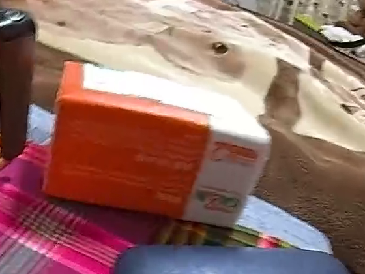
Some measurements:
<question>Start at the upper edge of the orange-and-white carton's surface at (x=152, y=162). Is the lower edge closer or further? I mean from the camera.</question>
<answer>further</answer>
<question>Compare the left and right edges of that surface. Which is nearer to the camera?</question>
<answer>the left edge</answer>
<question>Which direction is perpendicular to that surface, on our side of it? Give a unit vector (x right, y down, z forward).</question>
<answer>x=0.19, y=0.38, z=-0.90</answer>
